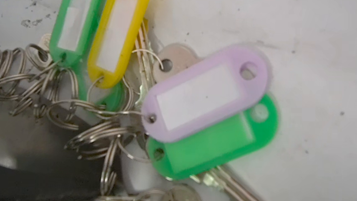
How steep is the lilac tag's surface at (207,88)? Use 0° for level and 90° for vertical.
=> 13 degrees
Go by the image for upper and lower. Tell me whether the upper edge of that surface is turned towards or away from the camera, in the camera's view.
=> away
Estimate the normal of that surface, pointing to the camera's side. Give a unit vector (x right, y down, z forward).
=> x=-0.29, y=-0.29, z=-0.91
